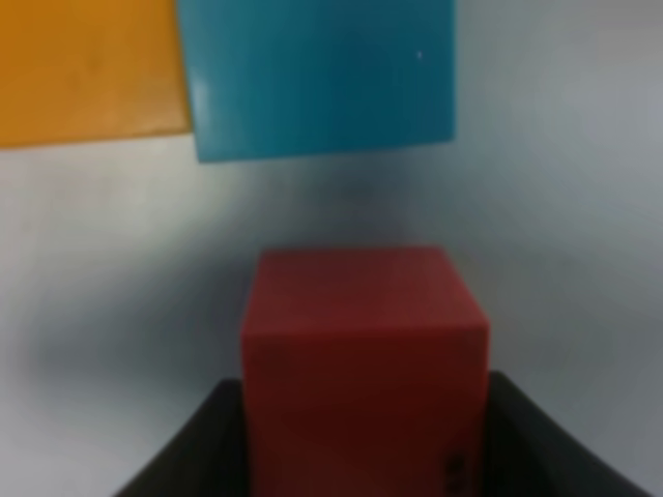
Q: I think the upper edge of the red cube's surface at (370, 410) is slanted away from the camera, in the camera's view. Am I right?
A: no
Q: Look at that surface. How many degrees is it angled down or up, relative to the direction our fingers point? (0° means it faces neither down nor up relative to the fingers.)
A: up by 7 degrees
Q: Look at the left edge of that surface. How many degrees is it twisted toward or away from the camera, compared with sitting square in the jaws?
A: toward by 2 degrees
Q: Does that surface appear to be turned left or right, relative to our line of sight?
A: right
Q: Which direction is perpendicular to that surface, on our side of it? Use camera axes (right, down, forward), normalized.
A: [0.07, 0.26, -0.96]
